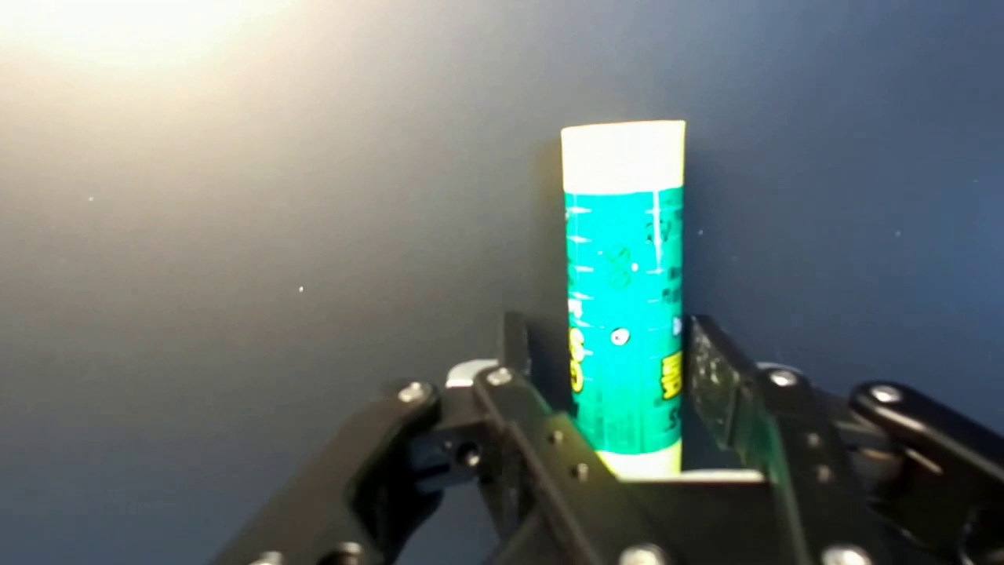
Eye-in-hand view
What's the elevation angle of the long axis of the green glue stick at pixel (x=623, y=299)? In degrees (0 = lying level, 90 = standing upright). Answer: 1 degree
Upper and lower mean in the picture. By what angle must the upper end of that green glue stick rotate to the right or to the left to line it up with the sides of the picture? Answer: Turn it right by 1 degree
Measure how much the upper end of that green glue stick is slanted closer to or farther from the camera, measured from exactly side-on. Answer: Closer by 16 degrees
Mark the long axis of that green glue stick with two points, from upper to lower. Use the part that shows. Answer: (x=621, y=121) and (x=625, y=479)
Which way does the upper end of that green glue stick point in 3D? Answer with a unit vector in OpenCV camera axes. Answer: [-0.06, -0.97, -0.22]
